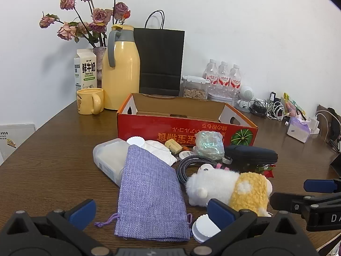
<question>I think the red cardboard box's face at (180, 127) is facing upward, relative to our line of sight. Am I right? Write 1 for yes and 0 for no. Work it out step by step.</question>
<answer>Normal (right, down, forward): [0.07, 0.40, -0.91]
Result: 0</answer>
